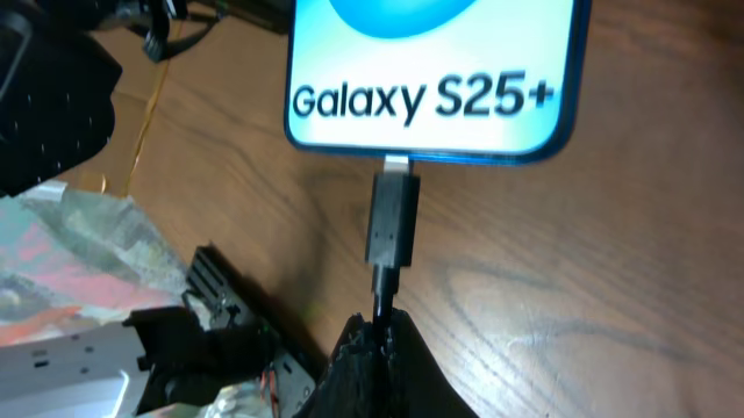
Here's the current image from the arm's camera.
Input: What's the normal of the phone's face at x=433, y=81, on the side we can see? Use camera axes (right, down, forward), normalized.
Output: x=-0.42, y=0.06, z=-0.91
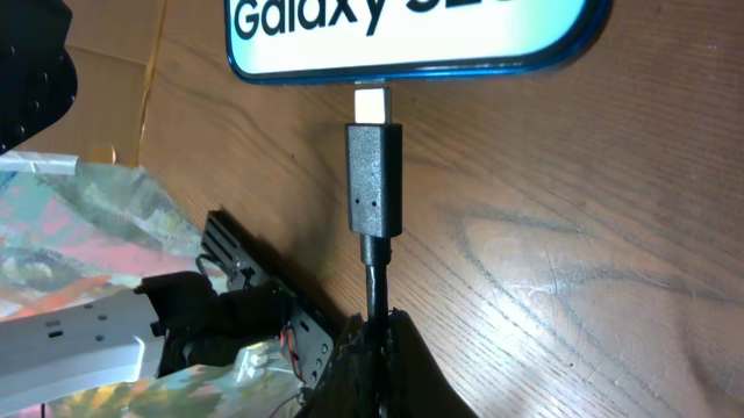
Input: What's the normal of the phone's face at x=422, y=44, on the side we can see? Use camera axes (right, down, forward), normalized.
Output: x=-0.46, y=0.18, z=-0.87
